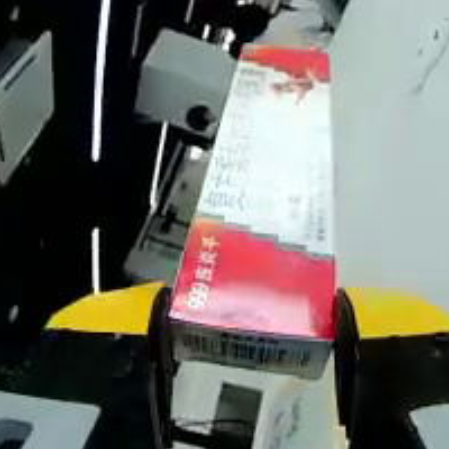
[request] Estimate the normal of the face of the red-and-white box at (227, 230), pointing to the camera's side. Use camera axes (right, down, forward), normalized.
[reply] x=0.04, y=-0.64, z=-0.76
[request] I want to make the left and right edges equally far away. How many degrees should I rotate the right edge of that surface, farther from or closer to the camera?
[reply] turn it 3 degrees closer to the camera
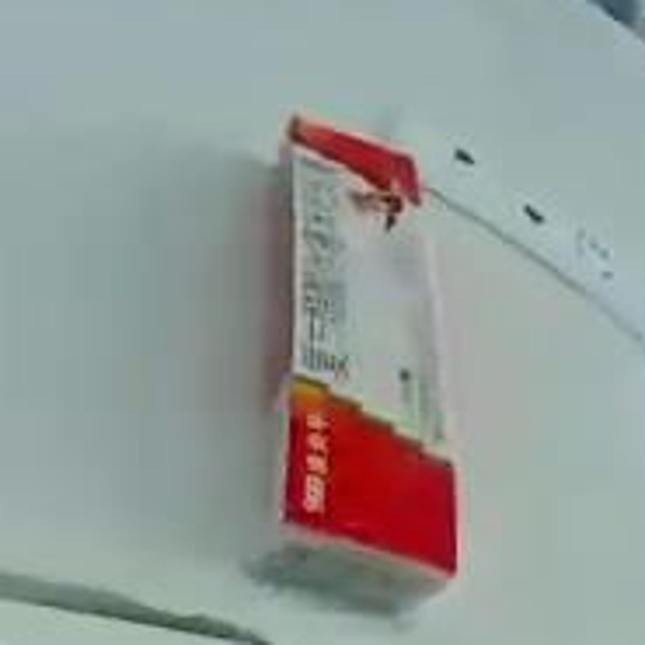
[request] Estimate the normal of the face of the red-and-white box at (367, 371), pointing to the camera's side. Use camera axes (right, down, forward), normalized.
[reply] x=0.40, y=-0.62, z=-0.68
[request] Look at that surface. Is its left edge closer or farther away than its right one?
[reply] closer
